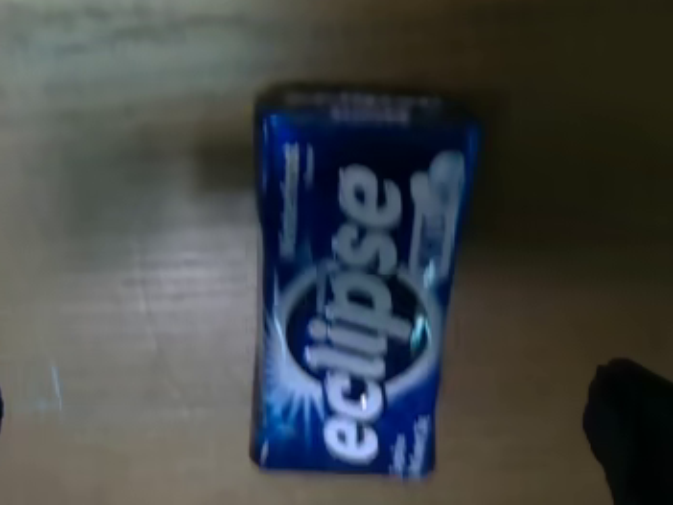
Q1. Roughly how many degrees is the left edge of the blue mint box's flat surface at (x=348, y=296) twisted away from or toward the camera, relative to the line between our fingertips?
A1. Toward the camera by 1 degree

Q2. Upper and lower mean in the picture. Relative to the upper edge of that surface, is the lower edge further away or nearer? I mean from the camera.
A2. Further away

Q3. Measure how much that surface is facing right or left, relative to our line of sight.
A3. Right by 4 degrees

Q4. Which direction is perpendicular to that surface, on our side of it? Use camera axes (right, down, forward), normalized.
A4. [0.05, 0.45, -0.89]

